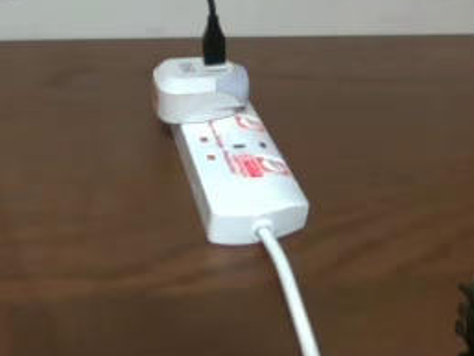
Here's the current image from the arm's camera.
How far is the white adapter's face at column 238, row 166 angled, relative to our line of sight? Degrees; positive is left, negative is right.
-9
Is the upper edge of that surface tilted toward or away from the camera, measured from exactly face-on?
Away from the camera
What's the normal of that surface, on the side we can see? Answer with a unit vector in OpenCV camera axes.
[0.10, -0.79, -0.61]
